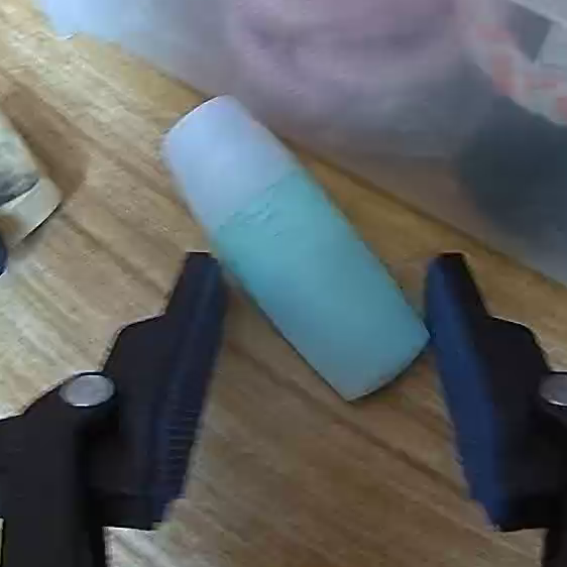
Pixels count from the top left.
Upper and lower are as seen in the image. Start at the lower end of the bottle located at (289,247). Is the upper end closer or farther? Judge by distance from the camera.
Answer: farther
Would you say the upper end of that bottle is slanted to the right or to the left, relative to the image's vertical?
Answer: left
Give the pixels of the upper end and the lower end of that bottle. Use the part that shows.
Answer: (190,112) and (392,379)
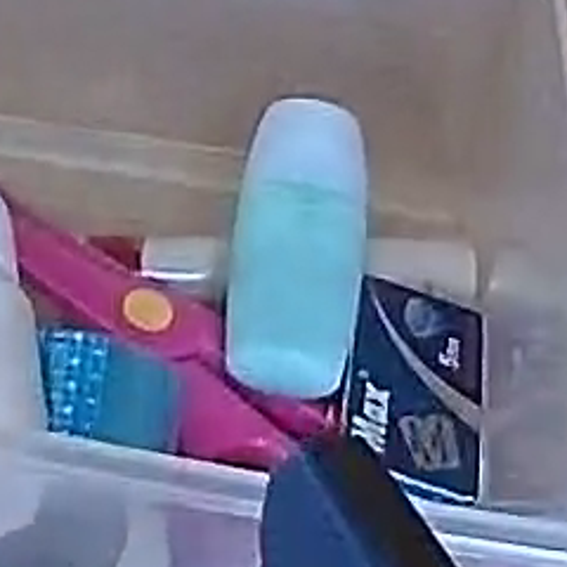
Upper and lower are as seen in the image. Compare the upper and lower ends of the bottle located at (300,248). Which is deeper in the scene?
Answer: upper
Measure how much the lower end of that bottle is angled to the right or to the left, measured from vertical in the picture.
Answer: 3 deg left
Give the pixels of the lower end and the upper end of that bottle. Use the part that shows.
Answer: (289,398) and (307,97)
